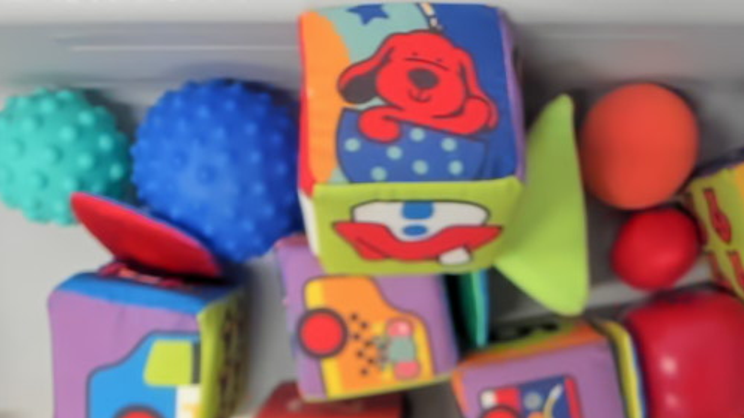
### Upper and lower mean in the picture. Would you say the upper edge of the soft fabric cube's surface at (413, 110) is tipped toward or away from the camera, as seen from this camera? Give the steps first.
Normal (right, down, forward): x=0.02, y=-0.41, z=-0.91
Result: Away

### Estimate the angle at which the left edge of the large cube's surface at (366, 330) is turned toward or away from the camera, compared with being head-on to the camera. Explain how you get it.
Normal (right, down, forward): x=-0.04, y=0.07, z=-1.00
Result: 3° away

